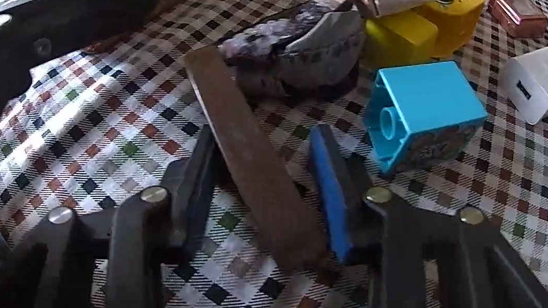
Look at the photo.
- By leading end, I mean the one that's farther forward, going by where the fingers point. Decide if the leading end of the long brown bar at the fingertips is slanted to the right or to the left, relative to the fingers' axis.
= to the left
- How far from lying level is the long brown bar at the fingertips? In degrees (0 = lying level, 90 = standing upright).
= 0 deg
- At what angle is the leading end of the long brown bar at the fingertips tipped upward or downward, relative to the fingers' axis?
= 26 deg upward
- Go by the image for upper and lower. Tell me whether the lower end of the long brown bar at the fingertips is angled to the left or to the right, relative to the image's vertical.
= to the right
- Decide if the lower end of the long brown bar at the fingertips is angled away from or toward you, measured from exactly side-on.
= toward me
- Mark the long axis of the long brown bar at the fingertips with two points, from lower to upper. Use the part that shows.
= (309,266) and (199,47)
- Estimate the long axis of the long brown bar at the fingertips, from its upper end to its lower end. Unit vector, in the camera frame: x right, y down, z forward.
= [0.43, 0.78, -0.45]
